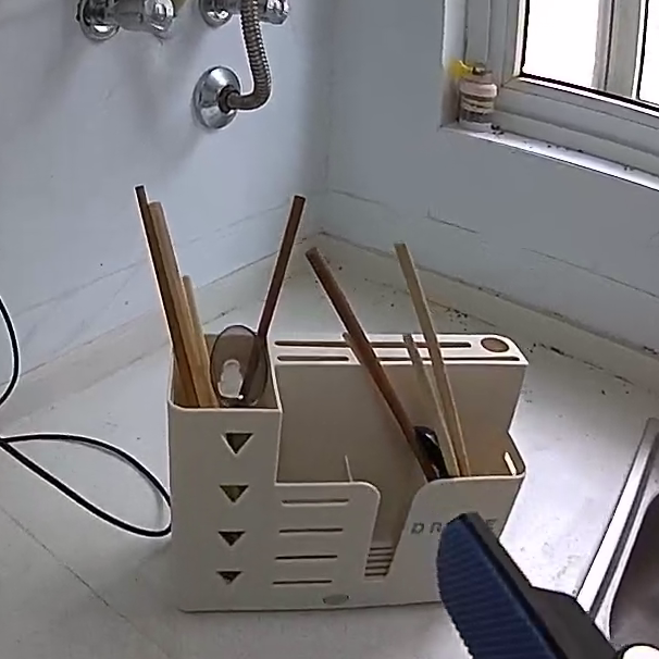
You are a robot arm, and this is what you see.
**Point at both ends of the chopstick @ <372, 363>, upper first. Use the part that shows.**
<309, 249> and <430, 478>

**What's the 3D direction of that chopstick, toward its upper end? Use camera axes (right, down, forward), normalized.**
x=-0.47, y=-0.82, z=-0.34

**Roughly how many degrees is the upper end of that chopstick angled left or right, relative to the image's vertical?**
left by 28°

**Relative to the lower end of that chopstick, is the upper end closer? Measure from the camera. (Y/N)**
Y

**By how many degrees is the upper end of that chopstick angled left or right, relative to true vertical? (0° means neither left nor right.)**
left by 34°

